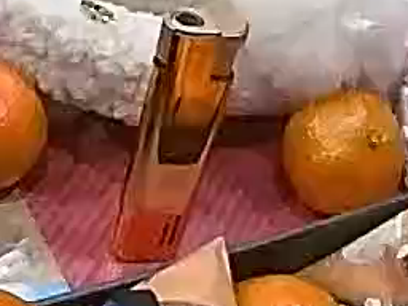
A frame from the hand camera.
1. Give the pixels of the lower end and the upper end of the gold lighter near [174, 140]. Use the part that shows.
[141, 265] and [204, 14]
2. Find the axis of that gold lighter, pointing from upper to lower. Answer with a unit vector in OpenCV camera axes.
(-0.20, 0.72, 0.67)
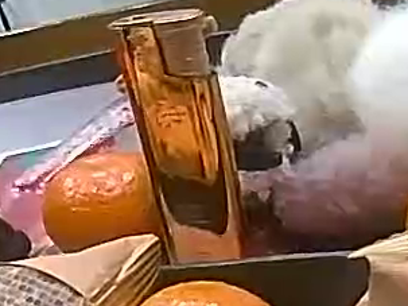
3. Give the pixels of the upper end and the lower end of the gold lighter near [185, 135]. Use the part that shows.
[152, 11] and [213, 261]
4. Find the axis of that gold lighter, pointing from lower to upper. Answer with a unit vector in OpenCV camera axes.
(-0.19, -0.93, -0.33)
